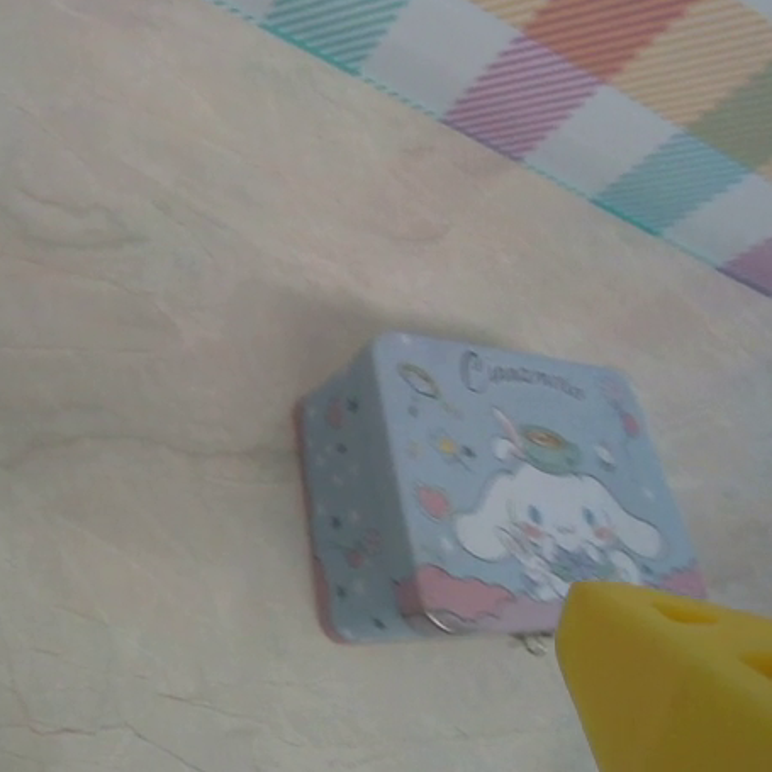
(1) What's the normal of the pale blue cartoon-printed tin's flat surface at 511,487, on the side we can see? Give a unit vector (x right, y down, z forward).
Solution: (0.59, -0.40, -0.70)
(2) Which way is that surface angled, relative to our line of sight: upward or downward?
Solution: Up
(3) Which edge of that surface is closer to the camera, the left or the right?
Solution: Left
